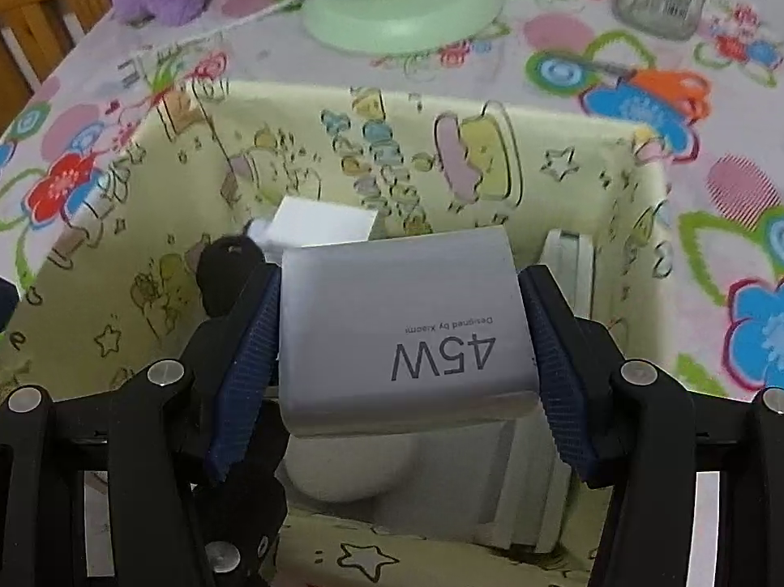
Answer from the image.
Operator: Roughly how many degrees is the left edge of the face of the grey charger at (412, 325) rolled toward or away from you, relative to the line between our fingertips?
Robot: Away by 3°.
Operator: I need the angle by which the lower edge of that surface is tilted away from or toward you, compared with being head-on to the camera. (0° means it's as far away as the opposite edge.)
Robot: Toward by 20°.
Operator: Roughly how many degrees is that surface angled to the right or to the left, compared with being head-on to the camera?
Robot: Left by 2°.
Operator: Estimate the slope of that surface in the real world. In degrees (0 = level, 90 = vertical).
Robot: 5°.
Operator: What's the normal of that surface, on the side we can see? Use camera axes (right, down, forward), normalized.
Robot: (-0.07, -0.40, -0.92)
